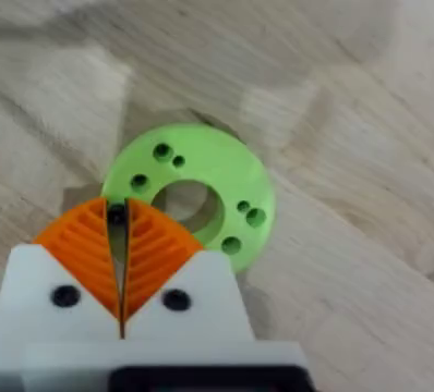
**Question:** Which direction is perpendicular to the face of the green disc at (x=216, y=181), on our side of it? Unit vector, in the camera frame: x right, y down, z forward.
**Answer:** (0.21, 0.29, -0.93)

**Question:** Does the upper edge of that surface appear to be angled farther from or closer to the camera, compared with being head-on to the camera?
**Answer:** Closer

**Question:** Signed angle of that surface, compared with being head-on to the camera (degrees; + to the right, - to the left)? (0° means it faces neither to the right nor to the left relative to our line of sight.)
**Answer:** 13

